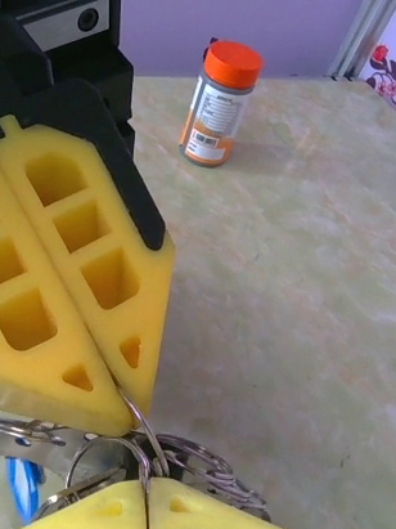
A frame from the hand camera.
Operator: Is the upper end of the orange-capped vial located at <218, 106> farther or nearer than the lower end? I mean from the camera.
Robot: Nearer
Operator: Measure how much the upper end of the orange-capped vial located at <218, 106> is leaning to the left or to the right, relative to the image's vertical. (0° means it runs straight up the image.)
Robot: To the right by 17 degrees
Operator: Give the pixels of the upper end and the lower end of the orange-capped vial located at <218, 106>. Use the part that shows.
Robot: <238, 42> and <200, 165>
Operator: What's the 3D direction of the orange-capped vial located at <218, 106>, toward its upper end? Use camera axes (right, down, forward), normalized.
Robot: x=0.25, y=-0.68, z=-0.68
